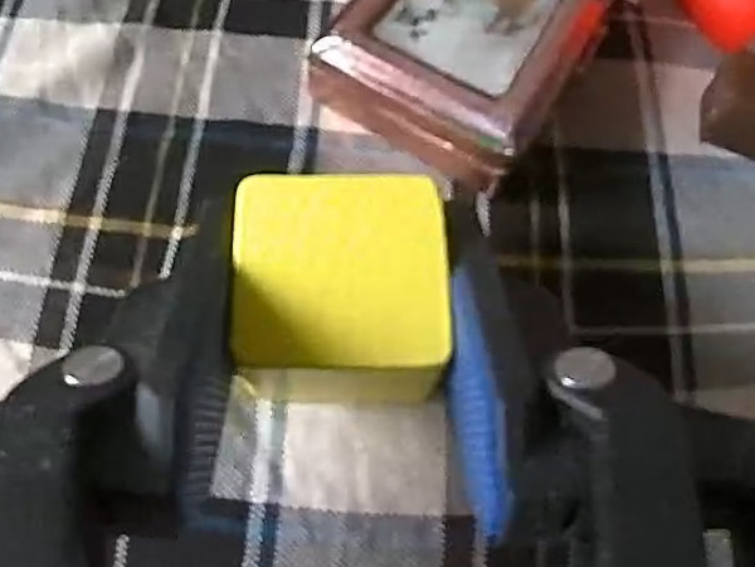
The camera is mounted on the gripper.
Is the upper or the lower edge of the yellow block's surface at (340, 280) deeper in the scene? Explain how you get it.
Normal (right, down, forward): [0.04, -0.22, -0.97]
Result: upper
